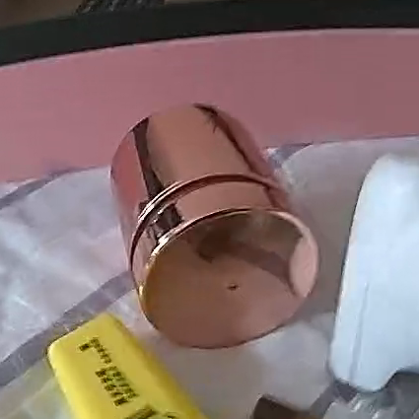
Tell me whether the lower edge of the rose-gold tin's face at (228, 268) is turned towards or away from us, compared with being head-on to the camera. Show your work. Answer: Normal (right, down, forward): (0.29, 0.45, -0.84)
Result: Away from us
